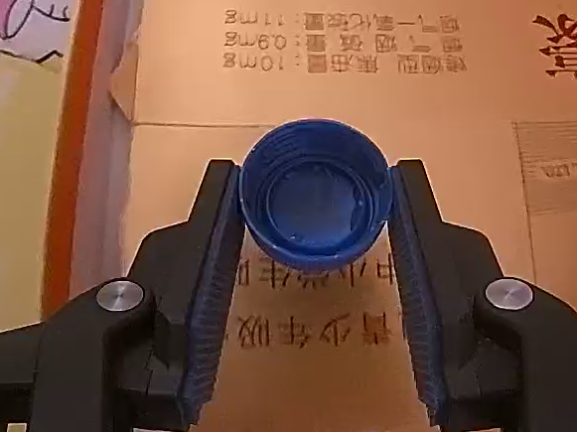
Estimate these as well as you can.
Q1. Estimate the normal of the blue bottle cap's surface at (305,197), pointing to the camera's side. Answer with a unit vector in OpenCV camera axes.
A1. (0.08, -0.06, -1.00)

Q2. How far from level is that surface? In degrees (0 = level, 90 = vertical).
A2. 11 degrees

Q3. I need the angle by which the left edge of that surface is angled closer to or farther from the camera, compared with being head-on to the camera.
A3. 6 degrees closer to the camera

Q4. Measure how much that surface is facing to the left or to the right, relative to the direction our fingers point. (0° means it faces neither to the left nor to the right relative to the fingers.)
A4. 8 degrees to the right

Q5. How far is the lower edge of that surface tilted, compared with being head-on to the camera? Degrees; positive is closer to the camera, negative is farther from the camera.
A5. 5

